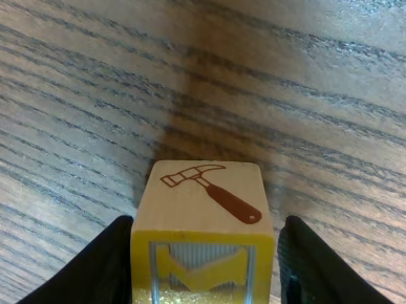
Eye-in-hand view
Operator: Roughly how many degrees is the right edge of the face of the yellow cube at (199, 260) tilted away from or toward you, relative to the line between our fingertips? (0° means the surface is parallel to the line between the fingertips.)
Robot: 1° toward
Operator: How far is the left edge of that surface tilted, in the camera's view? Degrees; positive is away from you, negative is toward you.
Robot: 1
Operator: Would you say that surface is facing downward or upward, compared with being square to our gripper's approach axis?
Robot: Up
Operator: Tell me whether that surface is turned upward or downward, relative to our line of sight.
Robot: Down
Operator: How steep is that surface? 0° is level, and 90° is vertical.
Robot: 7°
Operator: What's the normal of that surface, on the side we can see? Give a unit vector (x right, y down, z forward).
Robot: (0.00, 0.33, -0.94)
